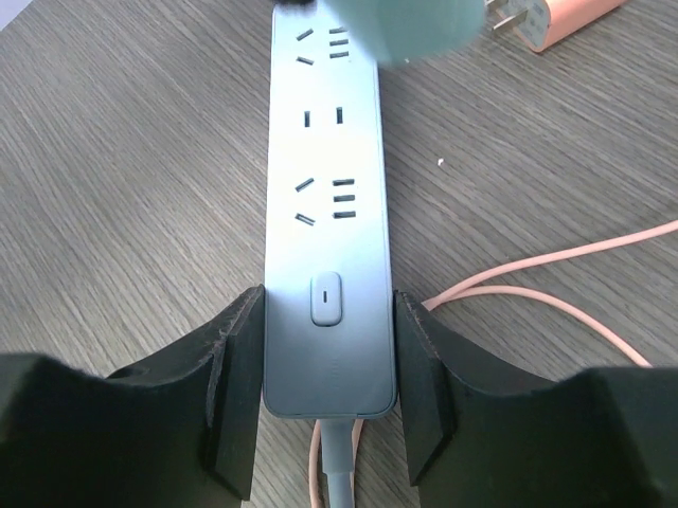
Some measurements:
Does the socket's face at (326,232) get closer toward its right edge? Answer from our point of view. Yes.
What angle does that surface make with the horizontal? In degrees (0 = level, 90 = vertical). 6°.
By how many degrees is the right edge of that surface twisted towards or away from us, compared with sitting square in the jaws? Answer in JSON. {"direction": "towards", "degrees": 8}
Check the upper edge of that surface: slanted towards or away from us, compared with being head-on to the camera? Away.
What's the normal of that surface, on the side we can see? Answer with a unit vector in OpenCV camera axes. [-0.14, -0.28, -0.95]
